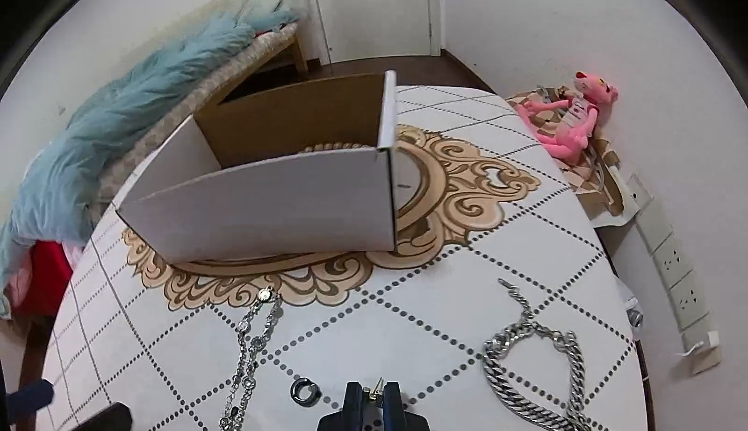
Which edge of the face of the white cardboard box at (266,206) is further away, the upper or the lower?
Lower

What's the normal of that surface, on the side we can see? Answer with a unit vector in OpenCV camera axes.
x=-0.05, y=0.72, z=-0.69

